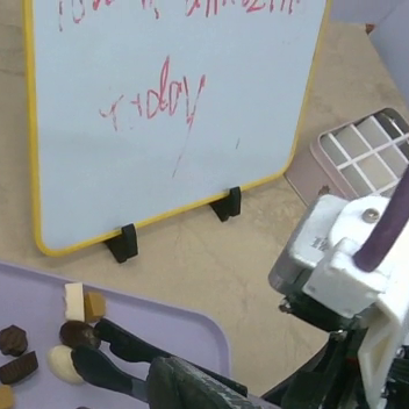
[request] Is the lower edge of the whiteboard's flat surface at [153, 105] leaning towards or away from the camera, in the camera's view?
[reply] away
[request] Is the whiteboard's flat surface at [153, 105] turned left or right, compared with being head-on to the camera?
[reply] right
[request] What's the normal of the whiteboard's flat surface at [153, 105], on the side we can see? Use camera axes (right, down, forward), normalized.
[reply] x=0.74, y=0.35, z=-0.58
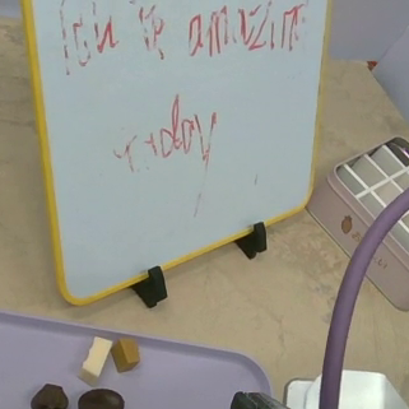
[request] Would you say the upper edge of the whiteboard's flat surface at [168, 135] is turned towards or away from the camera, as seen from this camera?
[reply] towards
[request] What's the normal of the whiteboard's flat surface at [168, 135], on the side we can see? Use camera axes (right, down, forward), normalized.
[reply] x=0.74, y=0.21, z=-0.64
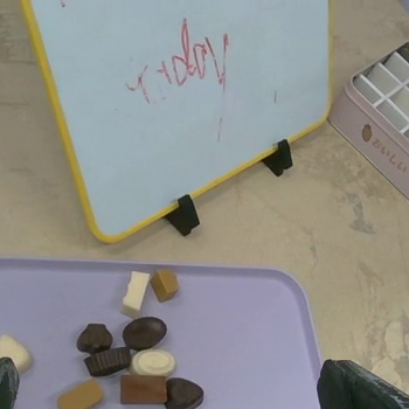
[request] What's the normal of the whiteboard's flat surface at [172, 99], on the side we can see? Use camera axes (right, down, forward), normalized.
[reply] x=0.70, y=0.23, z=-0.67
